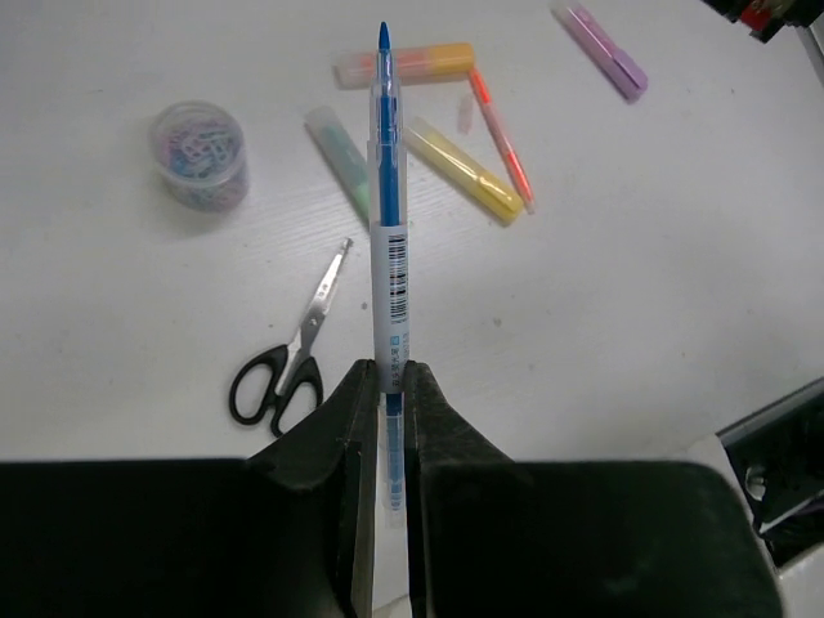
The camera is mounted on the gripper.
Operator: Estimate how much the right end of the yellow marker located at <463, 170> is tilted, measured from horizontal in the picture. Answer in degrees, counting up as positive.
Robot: -39
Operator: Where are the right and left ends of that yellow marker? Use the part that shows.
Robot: <519, 215> and <407, 125>
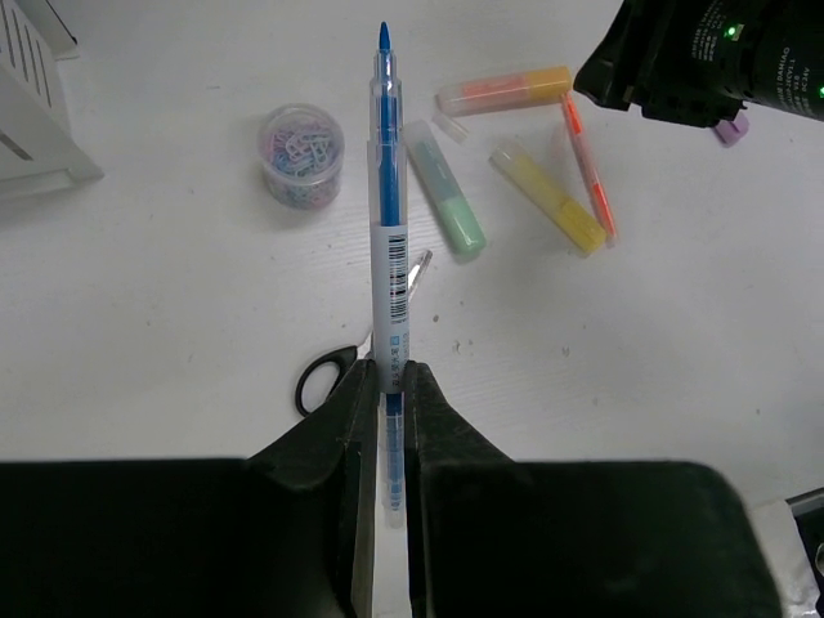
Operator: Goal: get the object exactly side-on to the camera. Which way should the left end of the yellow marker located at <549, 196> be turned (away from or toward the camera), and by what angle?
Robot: Turn it 2° toward the camera
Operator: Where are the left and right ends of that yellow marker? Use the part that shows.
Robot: <498, 146> and <600, 247>
